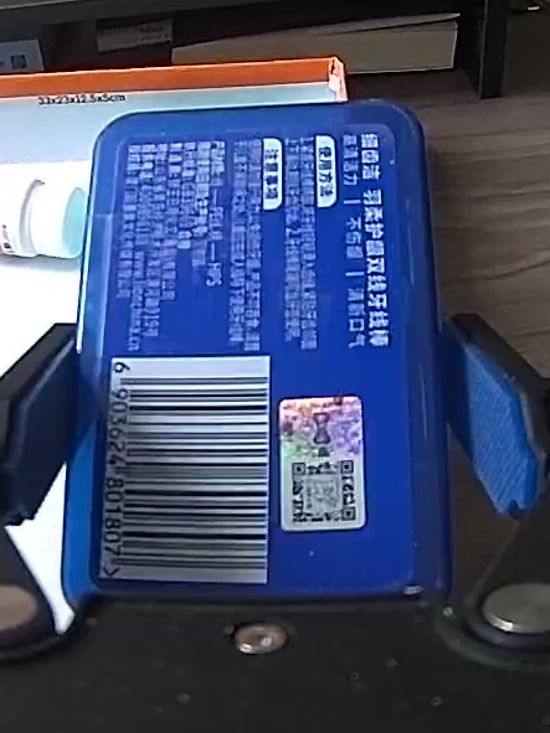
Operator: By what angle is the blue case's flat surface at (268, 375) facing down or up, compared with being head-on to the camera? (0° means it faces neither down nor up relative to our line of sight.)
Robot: 17° up
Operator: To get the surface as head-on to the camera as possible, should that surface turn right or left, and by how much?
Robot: turn it 5° right
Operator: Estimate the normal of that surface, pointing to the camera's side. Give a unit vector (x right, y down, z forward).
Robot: (-0.08, -0.29, -0.95)
